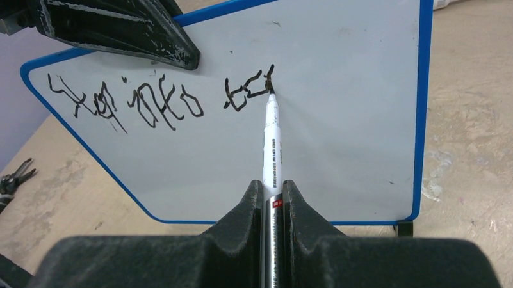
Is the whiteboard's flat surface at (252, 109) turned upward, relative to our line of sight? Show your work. Normal (right, down, forward): x=-0.25, y=0.63, z=-0.73
Result: no
